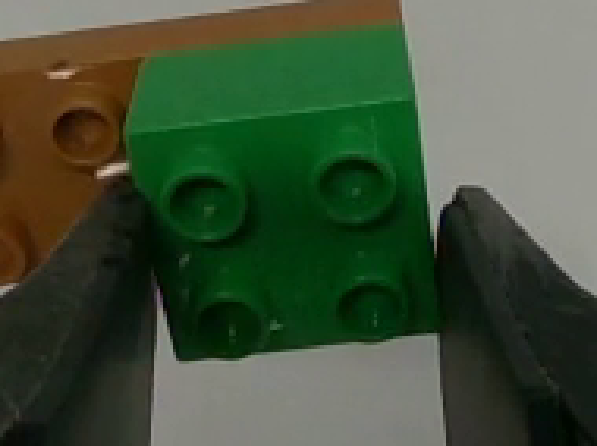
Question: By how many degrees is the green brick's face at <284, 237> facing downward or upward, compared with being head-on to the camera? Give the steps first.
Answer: Normal (right, down, forward): [-0.02, 0.47, -0.88]
Result: 29 degrees downward

